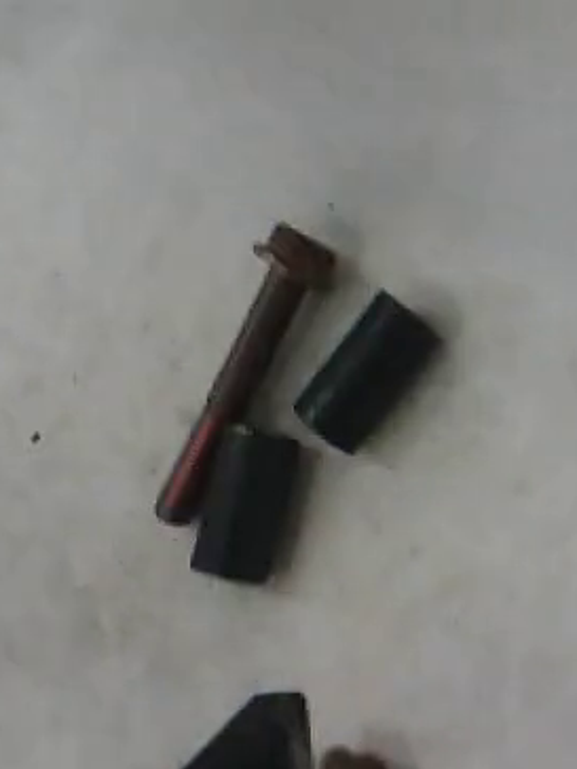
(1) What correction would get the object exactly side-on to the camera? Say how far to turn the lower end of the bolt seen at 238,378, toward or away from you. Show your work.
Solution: Ends: lower 164,522; upper 311,237
Axis, upper to lower (right, down, forward): (-0.45, 0.89, -0.01)
Result: 0°.
